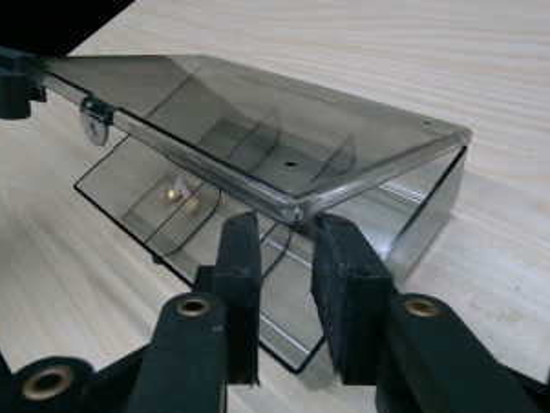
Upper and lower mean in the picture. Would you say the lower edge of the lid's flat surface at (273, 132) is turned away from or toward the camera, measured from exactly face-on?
Toward the camera

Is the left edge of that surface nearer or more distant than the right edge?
Nearer

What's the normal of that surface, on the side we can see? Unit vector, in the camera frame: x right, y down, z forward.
x=0.12, y=-0.87, z=-0.48

